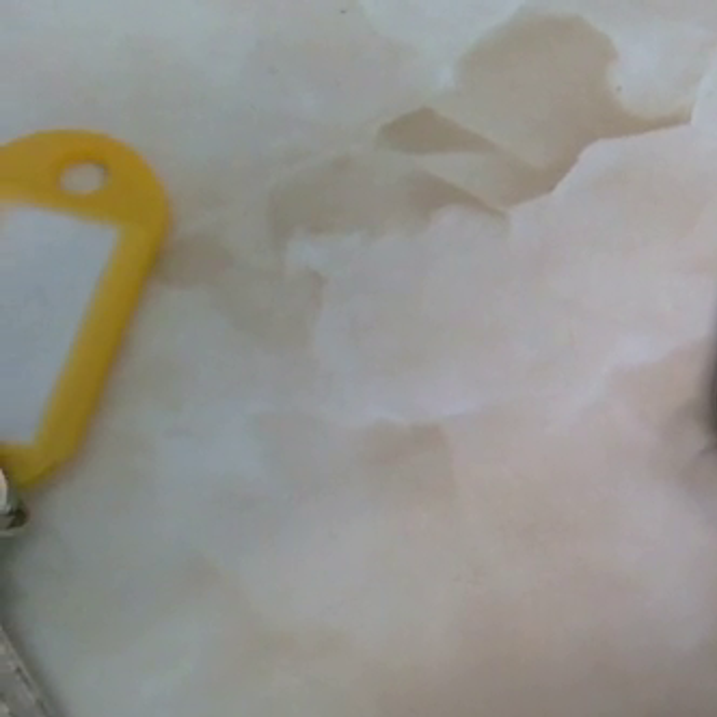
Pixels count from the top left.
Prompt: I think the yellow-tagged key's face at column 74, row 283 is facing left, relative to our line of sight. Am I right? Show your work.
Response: Normal (right, down, forward): x=-0.10, y=-0.43, z=-0.90
Result: yes

